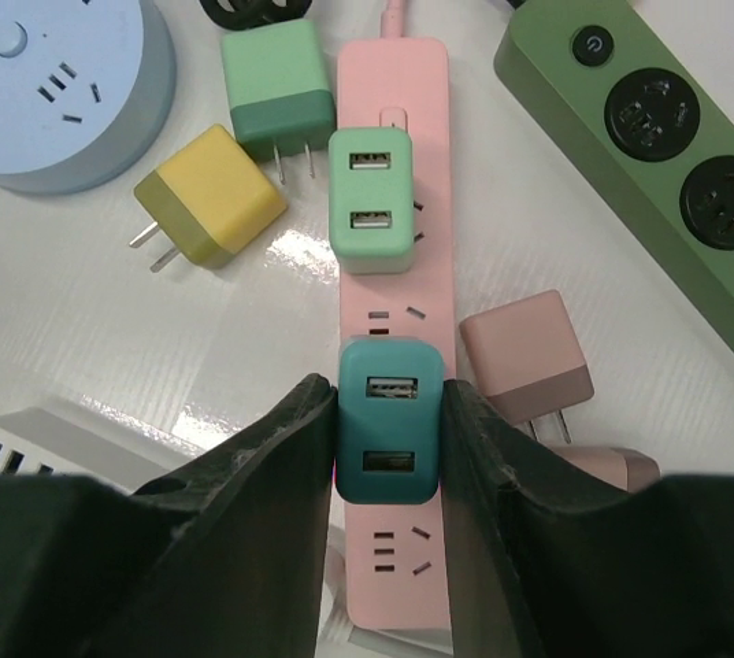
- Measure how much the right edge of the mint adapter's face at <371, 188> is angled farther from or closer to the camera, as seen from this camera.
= 2° closer
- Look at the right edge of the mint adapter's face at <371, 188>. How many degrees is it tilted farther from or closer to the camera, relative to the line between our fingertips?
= 0°
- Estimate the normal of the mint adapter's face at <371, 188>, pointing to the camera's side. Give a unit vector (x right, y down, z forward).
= [-0.05, -0.04, -1.00]
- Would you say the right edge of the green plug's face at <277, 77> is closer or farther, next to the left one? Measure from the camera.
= closer
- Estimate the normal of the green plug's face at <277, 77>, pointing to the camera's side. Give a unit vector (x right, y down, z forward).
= [-0.07, -0.06, -1.00]
